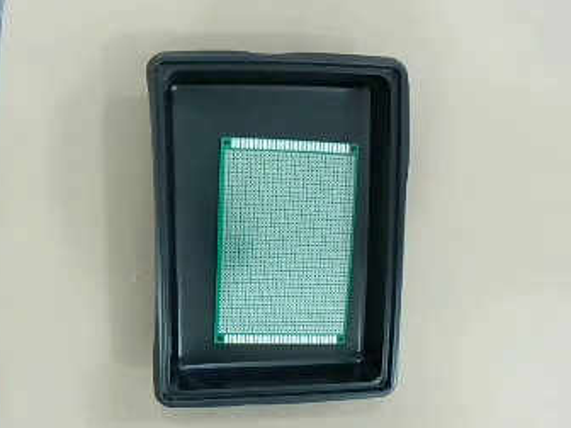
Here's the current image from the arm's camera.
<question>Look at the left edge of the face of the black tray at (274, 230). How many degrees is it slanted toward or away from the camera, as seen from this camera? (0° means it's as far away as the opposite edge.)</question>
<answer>10 degrees toward</answer>
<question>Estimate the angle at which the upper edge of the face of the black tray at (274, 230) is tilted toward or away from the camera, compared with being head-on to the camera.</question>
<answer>7 degrees toward</answer>
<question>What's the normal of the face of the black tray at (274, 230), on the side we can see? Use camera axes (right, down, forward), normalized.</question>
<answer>[0.19, 0.10, -0.98]</answer>
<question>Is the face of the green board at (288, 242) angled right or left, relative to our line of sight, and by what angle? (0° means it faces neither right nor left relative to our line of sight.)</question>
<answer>11 degrees right</answer>
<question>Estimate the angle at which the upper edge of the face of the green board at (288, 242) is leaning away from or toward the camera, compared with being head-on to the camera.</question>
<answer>8 degrees toward</answer>
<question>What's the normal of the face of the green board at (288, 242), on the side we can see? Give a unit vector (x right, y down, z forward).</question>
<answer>[0.18, 0.10, -0.98]</answer>
